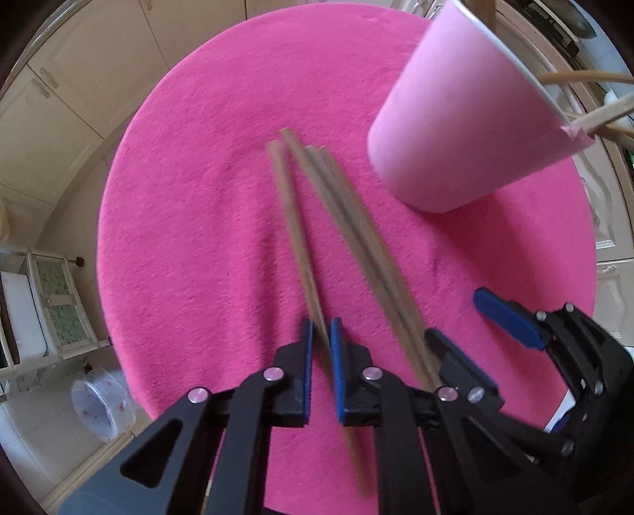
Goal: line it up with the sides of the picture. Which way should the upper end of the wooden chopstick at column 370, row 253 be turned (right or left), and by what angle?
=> Turn it 28 degrees right.
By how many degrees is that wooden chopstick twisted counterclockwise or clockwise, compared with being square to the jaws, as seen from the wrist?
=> 30 degrees counterclockwise.
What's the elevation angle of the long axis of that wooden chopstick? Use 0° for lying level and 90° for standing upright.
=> 0 degrees.
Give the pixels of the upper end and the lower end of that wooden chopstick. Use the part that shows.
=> column 292, row 123 and column 436, row 388
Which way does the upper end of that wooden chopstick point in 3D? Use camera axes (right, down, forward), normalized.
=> [-0.48, -0.87, 0.04]
